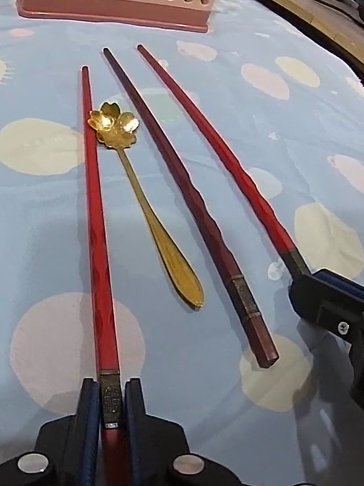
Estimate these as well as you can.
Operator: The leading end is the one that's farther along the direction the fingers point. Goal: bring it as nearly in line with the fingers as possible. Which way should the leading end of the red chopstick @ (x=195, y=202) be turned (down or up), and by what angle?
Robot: turn it 48° down
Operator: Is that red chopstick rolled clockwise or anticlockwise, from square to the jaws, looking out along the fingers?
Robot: anticlockwise
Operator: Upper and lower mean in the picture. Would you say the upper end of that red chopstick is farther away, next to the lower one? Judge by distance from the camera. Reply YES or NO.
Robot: YES
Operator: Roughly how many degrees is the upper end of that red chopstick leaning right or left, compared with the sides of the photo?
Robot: 28° left
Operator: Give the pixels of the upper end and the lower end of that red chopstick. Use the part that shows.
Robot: (x=104, y=48) and (x=271, y=365)
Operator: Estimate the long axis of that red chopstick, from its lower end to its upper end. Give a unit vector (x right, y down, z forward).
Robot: [-0.36, -0.81, 0.47]
